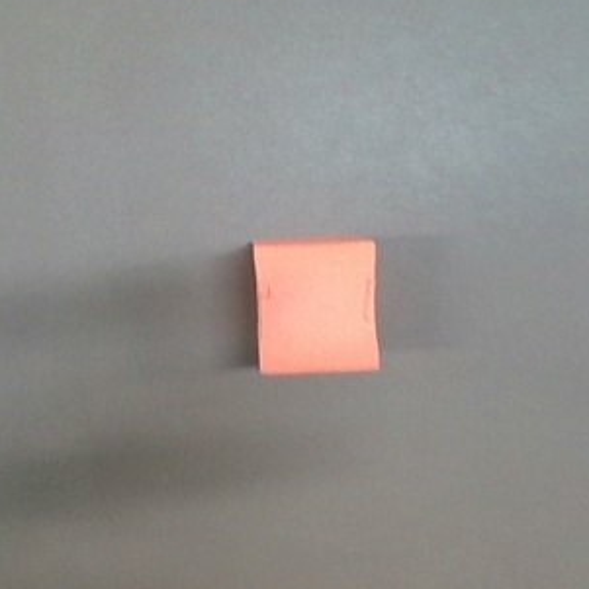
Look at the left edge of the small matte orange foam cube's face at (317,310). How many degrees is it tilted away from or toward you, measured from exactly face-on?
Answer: 3° toward me
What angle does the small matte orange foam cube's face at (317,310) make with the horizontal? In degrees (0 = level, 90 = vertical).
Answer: 6°
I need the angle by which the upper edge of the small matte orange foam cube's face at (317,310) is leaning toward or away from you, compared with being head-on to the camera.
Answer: 1° toward me
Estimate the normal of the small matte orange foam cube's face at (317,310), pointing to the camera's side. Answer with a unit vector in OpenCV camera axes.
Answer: x=0.02, y=0.00, z=-1.00
